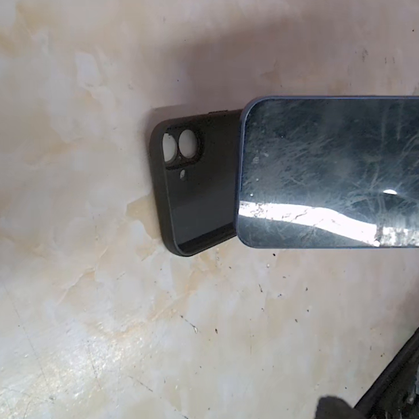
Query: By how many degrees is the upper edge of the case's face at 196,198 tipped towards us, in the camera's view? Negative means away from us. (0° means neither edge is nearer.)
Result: -6
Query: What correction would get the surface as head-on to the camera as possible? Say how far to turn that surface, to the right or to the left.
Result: Turn it 46 degrees left
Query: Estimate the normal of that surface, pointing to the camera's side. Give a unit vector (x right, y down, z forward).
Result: (0.74, -0.05, -0.67)
